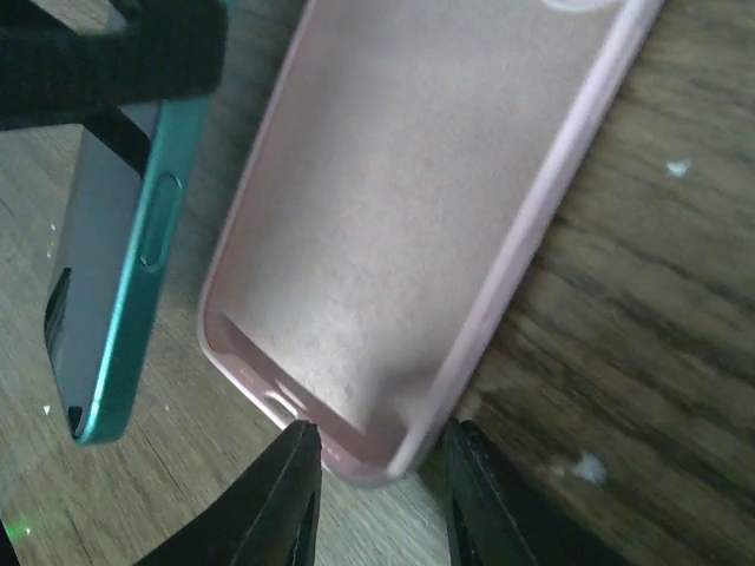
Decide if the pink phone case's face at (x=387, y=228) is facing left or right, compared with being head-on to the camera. Left
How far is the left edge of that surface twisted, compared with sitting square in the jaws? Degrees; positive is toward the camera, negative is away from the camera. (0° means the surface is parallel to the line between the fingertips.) -29
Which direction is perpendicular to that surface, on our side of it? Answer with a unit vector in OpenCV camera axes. (-0.50, -0.08, -0.86)
